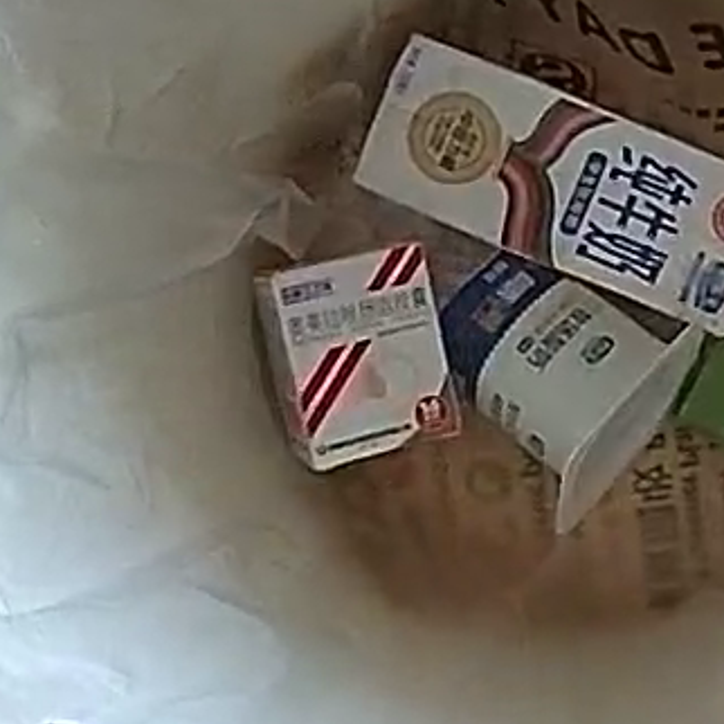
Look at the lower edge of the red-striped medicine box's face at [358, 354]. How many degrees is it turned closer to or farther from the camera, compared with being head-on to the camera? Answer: 7 deg farther from the camera
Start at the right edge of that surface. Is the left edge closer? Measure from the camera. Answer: yes
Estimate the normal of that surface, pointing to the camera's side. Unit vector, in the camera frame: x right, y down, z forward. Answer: [0.16, 0.13, -0.98]
